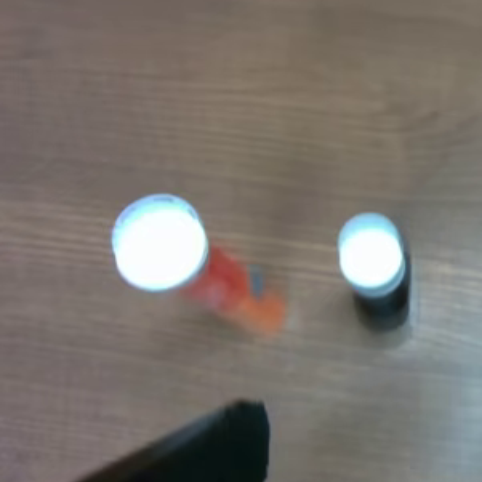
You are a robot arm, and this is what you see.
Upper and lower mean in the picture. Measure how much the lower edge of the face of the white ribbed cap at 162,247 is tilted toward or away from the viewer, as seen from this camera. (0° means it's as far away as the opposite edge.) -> toward by 17 degrees
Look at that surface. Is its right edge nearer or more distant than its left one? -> nearer
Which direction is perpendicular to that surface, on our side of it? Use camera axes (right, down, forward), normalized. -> x=-0.26, y=-0.28, z=-0.93
